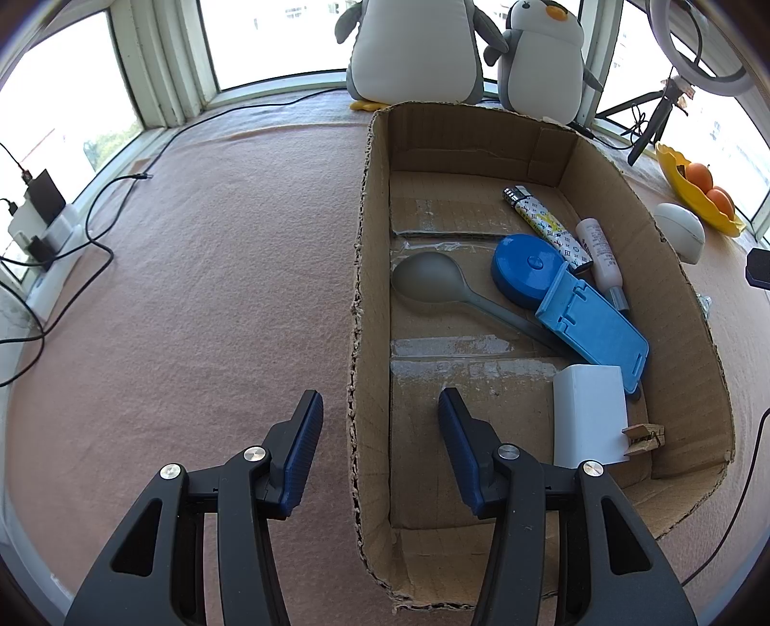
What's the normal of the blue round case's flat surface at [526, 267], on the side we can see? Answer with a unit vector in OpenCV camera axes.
[-0.08, -0.48, -0.87]
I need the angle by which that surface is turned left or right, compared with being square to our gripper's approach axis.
left by 9°
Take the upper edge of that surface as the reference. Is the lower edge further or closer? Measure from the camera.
closer
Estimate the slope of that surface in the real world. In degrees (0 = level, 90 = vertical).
5°
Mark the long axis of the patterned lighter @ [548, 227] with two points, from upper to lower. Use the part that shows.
[506, 187] and [587, 270]
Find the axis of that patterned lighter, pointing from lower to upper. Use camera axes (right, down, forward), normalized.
[-0.39, -0.77, 0.51]
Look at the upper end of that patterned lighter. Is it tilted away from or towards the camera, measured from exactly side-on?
away from the camera
